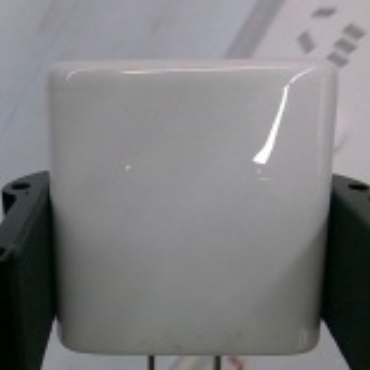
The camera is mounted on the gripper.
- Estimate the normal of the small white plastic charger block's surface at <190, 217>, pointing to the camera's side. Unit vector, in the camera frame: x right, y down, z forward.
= (0.06, 0.14, -0.99)
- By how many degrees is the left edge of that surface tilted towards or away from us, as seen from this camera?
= Towards by 4°.
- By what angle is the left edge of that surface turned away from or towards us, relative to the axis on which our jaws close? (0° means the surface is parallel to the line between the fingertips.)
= Away by 2°.
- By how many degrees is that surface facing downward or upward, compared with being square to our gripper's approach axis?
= Up by 7°.
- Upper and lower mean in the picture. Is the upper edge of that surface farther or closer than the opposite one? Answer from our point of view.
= Closer.
